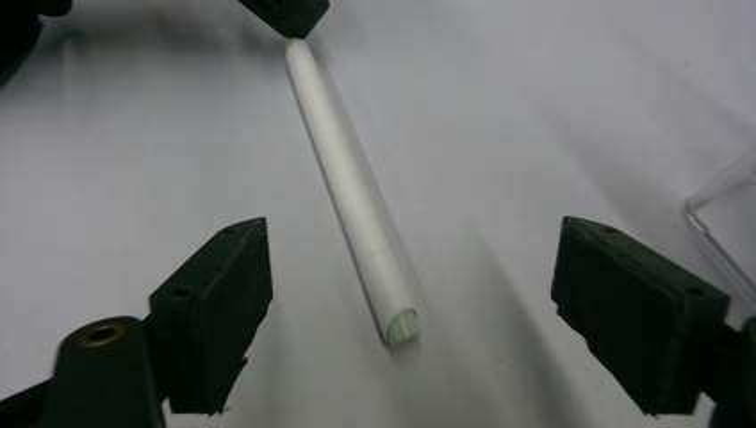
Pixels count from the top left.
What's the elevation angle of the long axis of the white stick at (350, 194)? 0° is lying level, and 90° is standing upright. 3°
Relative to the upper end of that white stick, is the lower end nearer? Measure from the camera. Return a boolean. true
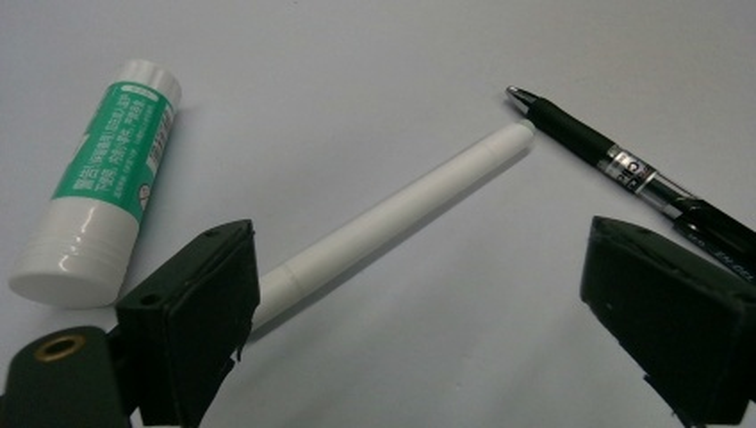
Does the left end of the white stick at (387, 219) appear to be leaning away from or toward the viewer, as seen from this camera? toward the viewer
